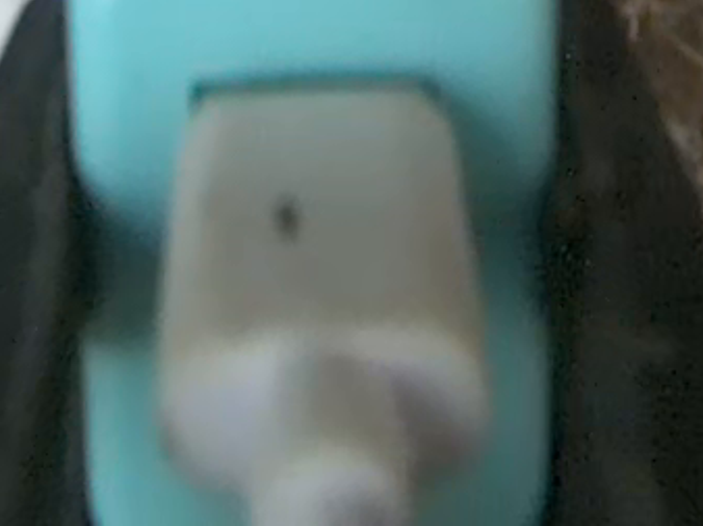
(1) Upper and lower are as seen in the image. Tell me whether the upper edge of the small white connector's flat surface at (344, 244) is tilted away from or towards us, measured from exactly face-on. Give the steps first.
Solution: Normal (right, down, forward): [-0.01, -0.70, -0.71]
Result: Away from us.
